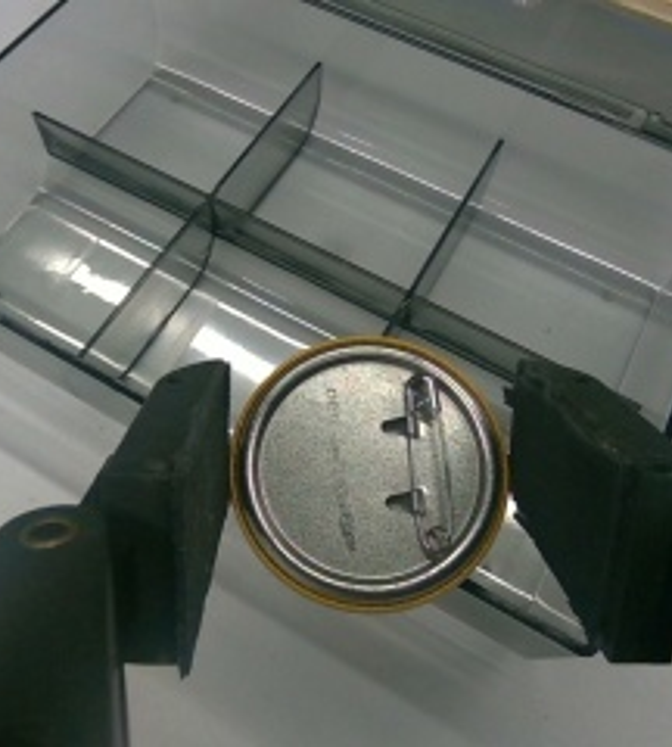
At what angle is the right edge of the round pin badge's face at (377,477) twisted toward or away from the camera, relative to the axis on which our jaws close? Toward by 3°
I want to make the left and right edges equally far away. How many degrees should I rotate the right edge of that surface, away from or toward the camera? Turn it toward the camera by 3°
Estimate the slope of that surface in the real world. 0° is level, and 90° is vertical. 10°
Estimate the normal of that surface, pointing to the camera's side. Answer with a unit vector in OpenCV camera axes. x=-0.01, y=-0.27, z=-0.96
